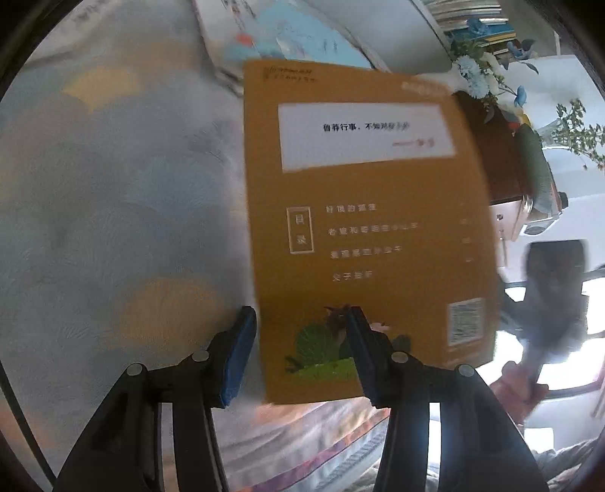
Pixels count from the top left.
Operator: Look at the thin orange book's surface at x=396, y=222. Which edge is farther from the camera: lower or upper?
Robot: the upper edge
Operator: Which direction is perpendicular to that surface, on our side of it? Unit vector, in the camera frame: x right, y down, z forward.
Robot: [-0.03, -0.07, -1.00]
